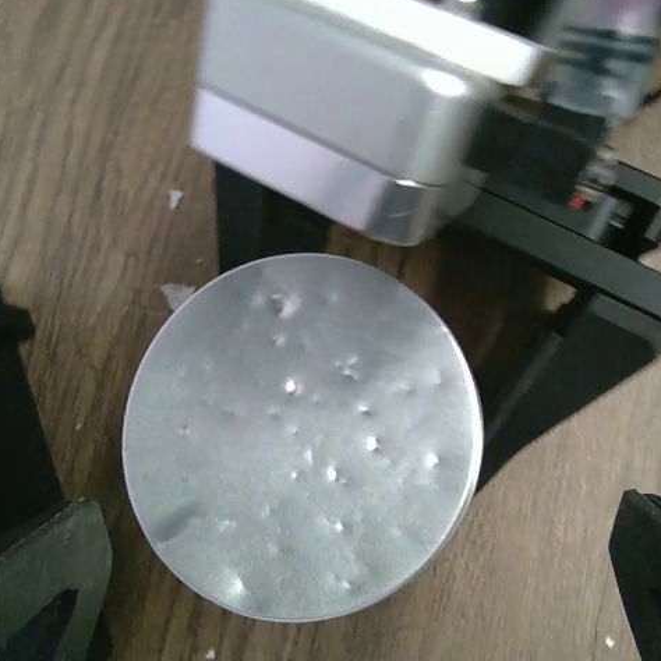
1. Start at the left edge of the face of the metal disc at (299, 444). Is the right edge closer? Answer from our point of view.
yes
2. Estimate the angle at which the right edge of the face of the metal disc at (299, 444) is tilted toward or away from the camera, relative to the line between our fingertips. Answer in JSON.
{"direction": "toward", "degrees": 4}
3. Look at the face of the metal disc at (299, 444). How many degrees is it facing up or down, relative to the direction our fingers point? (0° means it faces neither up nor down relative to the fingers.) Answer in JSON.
{"direction": "up", "degrees": 42}
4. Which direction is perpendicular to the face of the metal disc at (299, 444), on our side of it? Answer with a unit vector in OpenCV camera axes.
x=-0.13, y=-0.30, z=-0.94
